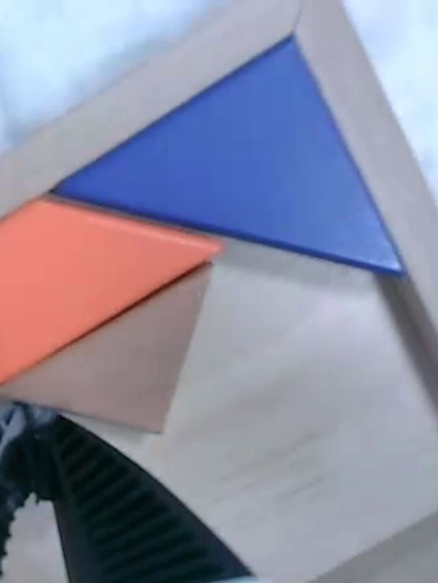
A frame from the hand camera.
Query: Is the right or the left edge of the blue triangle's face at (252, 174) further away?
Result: The right edge
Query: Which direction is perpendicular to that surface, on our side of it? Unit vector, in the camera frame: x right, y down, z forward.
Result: x=0.26, y=0.22, z=-0.94
